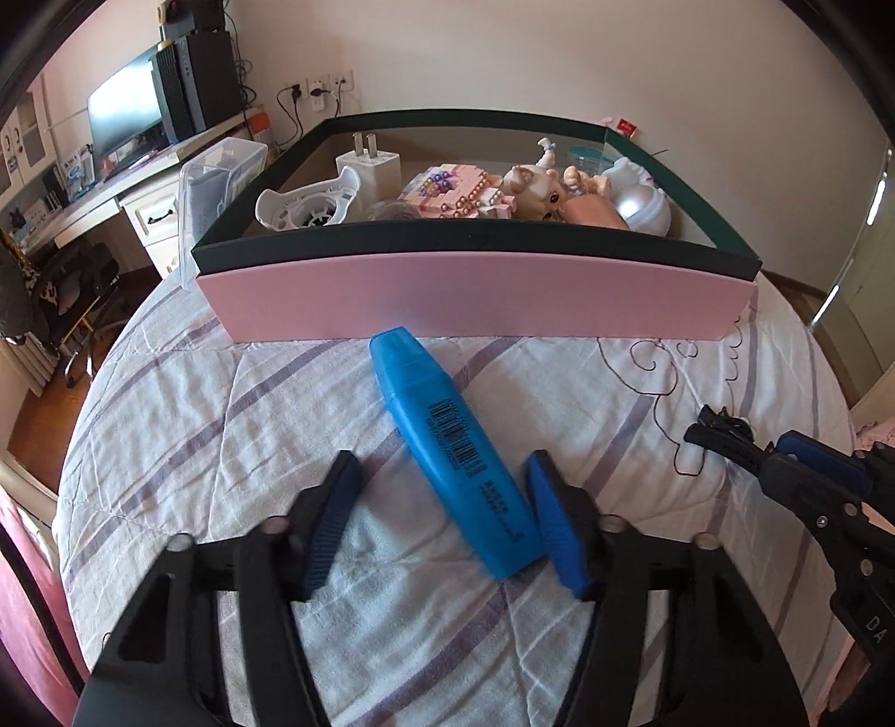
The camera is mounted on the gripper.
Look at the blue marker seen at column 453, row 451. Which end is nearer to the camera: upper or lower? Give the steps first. Ends: upper column 384, row 331; lower column 523, row 568
Axis, lower to upper (right, down, forward): [-0.48, -0.75, 0.46]
Result: Lower
